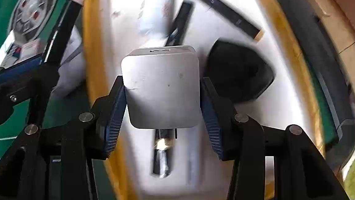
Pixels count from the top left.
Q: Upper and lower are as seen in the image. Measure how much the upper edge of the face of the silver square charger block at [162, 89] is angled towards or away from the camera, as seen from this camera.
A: towards by 21 degrees
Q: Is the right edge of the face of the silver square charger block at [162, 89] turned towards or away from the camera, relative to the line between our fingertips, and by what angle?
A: towards by 5 degrees
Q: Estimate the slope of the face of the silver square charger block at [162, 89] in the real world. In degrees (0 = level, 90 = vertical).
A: 31 degrees
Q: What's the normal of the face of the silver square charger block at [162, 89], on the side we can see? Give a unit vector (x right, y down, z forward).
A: (-0.01, 0.41, -0.91)
